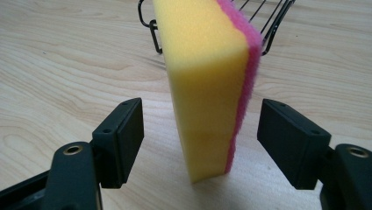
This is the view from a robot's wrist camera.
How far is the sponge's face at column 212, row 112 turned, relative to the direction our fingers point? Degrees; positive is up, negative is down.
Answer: -33
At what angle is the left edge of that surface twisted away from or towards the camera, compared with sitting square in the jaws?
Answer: 12° towards
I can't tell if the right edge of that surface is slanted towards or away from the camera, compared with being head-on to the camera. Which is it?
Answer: away
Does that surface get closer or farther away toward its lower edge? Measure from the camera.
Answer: farther away
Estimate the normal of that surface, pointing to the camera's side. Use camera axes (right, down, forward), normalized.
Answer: [0.21, 0.76, -0.62]
